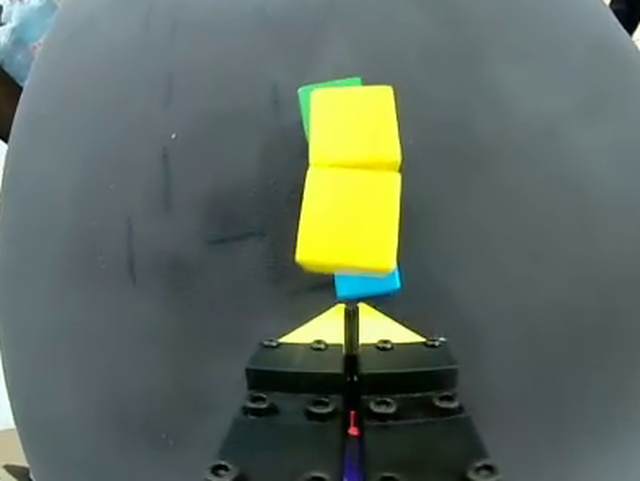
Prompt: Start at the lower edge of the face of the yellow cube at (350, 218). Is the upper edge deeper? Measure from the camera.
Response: yes

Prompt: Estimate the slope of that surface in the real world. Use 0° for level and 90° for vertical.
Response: 0 degrees

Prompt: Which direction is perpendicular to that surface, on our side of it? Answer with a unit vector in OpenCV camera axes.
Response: x=-0.10, y=-0.19, z=-0.98

